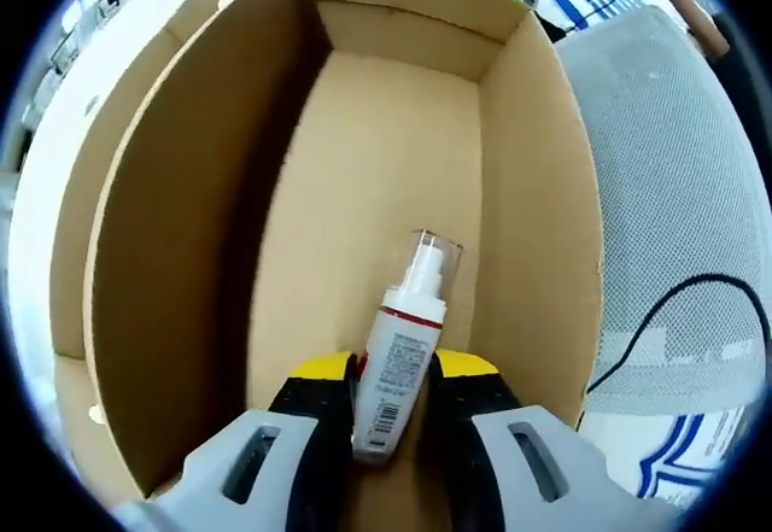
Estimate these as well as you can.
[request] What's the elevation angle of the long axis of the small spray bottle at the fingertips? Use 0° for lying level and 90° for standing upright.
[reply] 6 degrees.
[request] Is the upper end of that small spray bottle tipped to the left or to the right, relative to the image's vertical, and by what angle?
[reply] To the right by 19 degrees.
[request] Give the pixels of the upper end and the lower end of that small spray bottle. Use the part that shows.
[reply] 438,234 and 360,460
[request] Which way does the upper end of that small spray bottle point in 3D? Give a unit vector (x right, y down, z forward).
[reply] [0.32, -0.92, 0.23]
